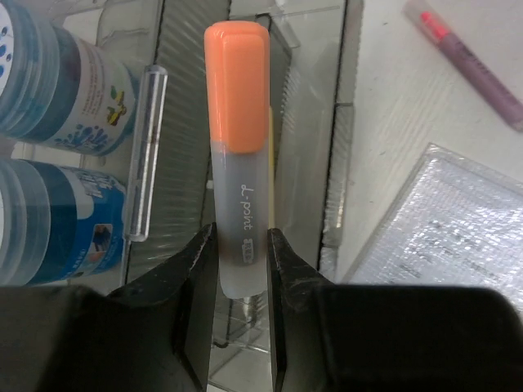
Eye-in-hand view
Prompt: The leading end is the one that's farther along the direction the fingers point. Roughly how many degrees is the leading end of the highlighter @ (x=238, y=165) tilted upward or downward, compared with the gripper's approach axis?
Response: Up by 62 degrees.

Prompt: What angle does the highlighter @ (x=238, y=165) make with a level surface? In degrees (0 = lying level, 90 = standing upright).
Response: 24 degrees.

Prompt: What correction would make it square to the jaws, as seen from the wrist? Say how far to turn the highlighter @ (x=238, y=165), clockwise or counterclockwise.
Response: 0 degrees.

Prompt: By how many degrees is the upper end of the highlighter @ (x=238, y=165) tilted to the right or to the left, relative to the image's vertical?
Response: Left by 1 degree.

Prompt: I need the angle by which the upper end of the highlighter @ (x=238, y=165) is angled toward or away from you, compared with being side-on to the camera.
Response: Toward by 20 degrees.

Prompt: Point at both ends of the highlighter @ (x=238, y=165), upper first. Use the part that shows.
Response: (x=235, y=21) and (x=242, y=298)

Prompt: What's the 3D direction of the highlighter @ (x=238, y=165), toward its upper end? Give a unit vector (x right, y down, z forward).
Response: [0.00, -0.93, -0.38]

